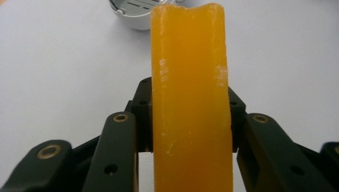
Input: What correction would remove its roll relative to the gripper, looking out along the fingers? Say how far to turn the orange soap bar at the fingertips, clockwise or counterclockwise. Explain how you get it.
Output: Ends: upper column 187, row 1; lower column 193, row 191
Axis, lower to upper (right, down, forward): (-0.02, -0.99, 0.11)
Fingers: (0.00, -0.30, 0.95)
Result: Turn it clockwise by 1 degree.
